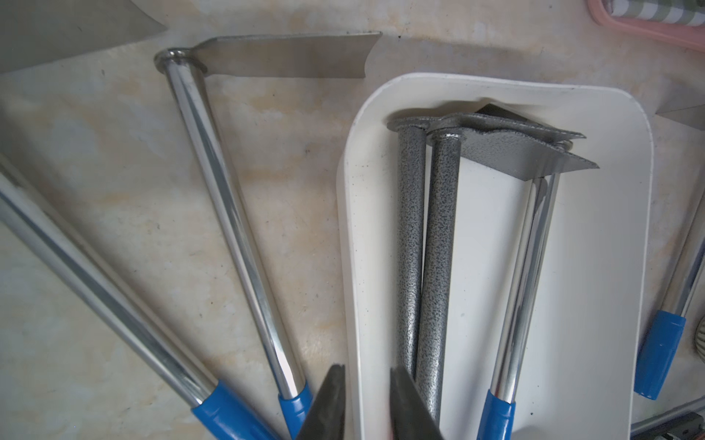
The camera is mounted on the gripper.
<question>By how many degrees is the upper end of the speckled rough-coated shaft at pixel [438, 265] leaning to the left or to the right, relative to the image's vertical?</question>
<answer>right by 4 degrees</answer>
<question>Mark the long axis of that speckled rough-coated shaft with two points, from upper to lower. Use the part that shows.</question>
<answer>[447, 129] and [427, 420]</answer>
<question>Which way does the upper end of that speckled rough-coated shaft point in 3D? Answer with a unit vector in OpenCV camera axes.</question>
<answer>[0.05, -1.00, -0.03]</answer>
